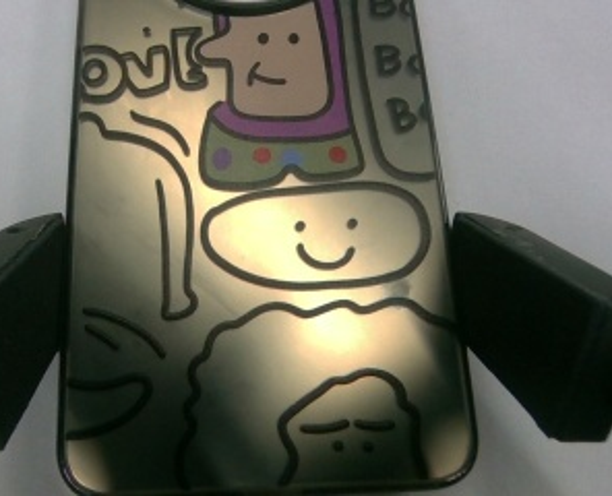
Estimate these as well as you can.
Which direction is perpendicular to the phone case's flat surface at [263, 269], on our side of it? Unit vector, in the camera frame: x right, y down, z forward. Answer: [0.18, -0.24, -0.95]
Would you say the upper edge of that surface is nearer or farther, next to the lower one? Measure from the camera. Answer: farther
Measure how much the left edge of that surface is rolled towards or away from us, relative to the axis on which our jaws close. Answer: 0 deg
